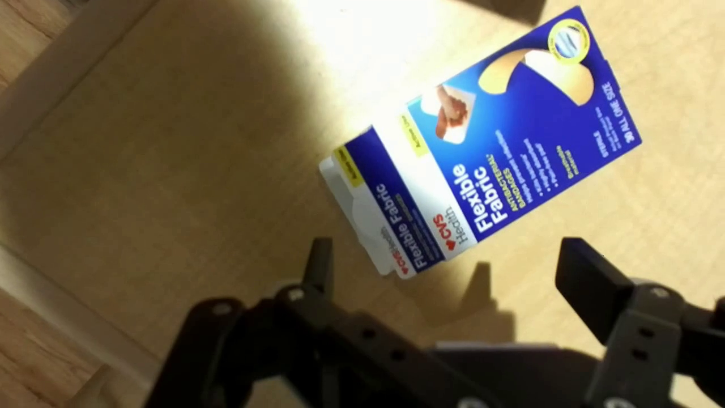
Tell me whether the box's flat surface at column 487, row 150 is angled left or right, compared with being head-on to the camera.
right
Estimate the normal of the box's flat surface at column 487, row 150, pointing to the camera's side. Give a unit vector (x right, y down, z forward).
[0.13, 0.11, -0.99]
